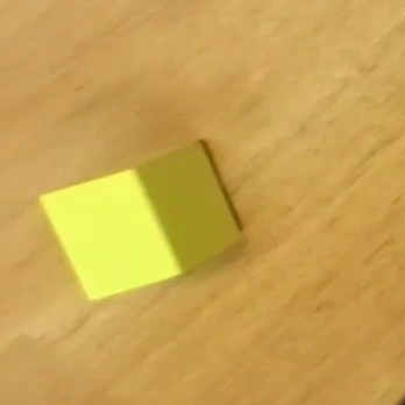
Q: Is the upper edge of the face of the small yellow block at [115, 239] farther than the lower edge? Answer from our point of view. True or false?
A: false
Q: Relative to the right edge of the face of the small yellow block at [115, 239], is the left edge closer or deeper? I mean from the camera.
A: deeper
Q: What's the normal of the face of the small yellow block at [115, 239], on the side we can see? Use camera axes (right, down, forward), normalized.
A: [-0.43, 0.32, -0.84]
